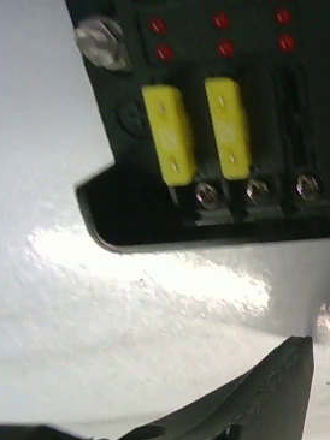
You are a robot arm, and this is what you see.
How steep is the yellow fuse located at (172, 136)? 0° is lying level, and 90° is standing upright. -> 3 degrees
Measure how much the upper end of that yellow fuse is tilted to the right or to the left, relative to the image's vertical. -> 15 degrees to the left
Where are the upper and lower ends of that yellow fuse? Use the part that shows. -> (158, 84) and (185, 184)
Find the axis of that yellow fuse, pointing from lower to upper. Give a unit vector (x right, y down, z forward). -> (-0.24, -0.95, -0.20)
